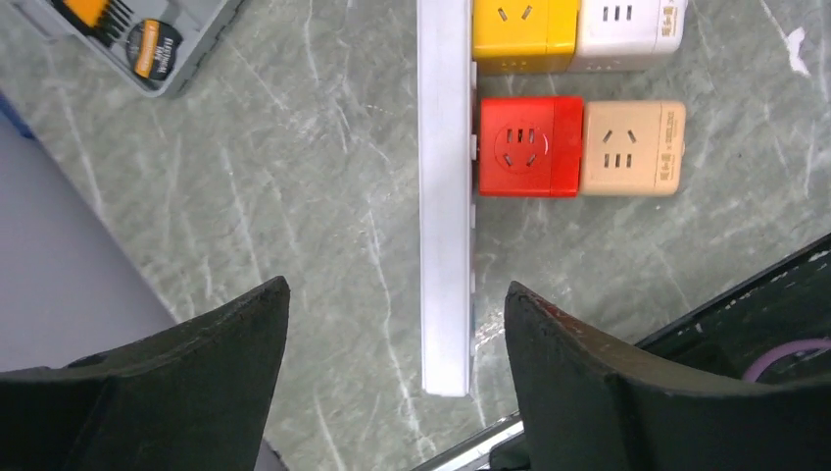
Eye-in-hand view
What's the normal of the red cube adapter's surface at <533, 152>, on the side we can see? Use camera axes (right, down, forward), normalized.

(-0.21, 0.15, -0.97)

